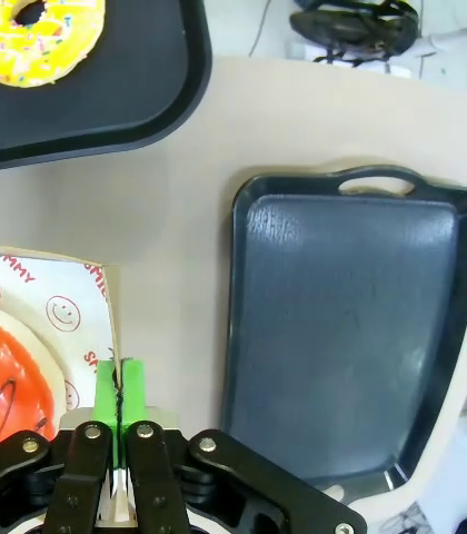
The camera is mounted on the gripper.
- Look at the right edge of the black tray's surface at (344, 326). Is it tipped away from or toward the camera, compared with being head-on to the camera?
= Away
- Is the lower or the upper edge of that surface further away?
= Lower
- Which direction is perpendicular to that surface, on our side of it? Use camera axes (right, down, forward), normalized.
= [0.21, 0.28, -0.94]
